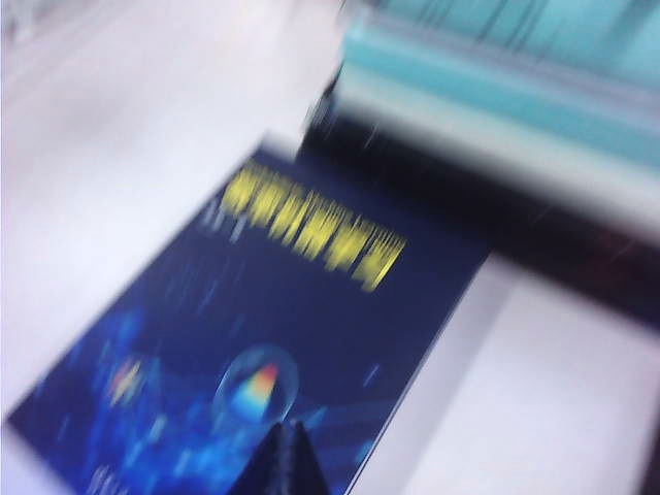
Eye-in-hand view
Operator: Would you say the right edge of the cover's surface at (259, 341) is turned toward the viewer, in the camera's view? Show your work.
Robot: Normal (right, down, forward): [-0.12, -0.48, -0.87]
Result: yes
